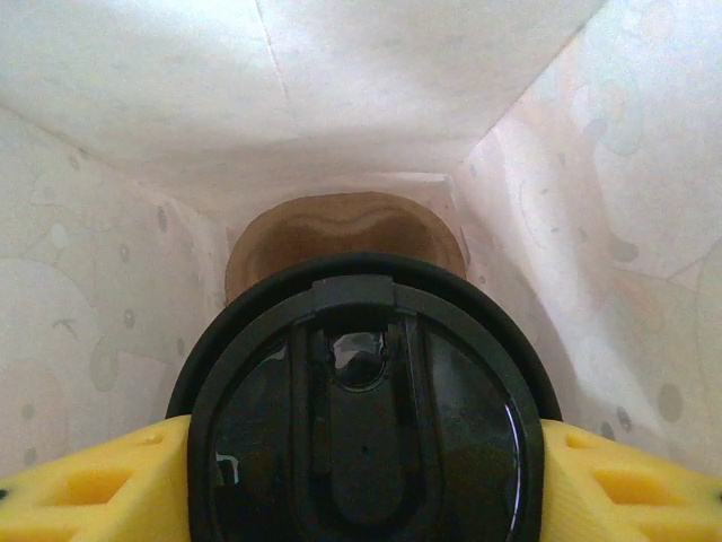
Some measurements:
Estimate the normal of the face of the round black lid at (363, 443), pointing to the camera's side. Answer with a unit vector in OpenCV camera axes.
[0.03, -0.37, -0.93]
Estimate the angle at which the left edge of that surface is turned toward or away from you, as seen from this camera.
toward by 2 deg
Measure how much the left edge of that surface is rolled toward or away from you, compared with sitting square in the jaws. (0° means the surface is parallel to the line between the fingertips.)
toward by 2 deg
